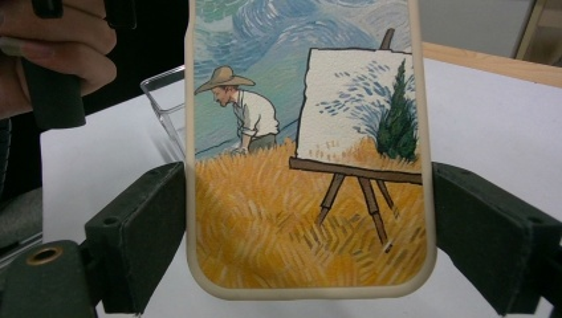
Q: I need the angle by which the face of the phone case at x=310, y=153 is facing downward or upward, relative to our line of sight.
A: upward by 7°
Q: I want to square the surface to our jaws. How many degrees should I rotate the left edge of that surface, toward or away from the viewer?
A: turn it toward the viewer by 2°
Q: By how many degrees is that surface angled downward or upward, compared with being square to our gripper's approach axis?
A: upward by 24°
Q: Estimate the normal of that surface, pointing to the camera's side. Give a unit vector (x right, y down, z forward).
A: [-0.03, -0.11, -0.99]
